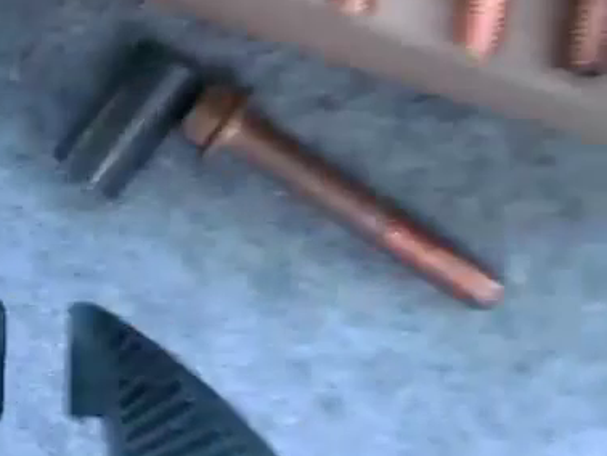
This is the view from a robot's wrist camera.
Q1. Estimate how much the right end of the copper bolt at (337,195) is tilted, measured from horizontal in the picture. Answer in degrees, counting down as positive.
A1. 34

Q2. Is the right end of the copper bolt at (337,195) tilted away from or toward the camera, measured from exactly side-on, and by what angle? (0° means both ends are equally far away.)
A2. away by 7°

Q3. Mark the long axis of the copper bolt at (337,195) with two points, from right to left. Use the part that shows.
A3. (498,302) and (197,101)

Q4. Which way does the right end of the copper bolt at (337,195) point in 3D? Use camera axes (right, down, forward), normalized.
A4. [0.81, 0.58, 0.10]

